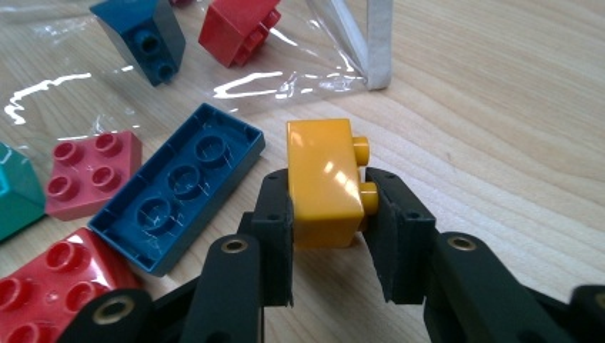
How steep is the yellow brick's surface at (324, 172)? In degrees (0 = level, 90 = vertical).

3 degrees

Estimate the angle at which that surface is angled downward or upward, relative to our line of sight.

30 degrees up

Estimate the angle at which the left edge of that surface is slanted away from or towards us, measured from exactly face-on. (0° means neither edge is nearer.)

0 degrees

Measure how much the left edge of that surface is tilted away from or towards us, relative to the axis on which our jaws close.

4 degrees away

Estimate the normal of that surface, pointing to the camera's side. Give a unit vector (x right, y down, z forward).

x=-0.07, y=-0.50, z=-0.86

